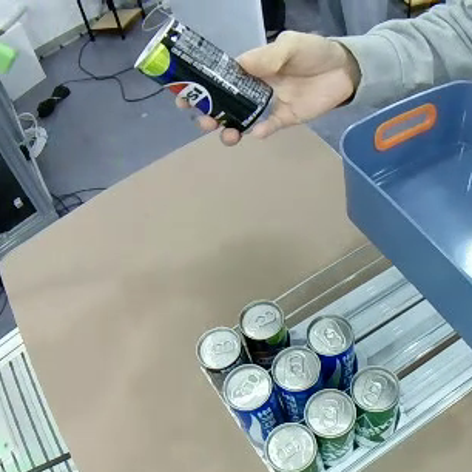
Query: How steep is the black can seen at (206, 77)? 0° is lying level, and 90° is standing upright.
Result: 54°
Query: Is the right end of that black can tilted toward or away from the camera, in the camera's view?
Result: away
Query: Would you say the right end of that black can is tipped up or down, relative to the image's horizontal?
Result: down
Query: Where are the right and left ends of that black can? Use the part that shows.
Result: (258, 118) and (154, 37)
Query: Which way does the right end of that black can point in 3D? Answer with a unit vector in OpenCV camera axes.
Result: [0.73, 0.46, 0.51]
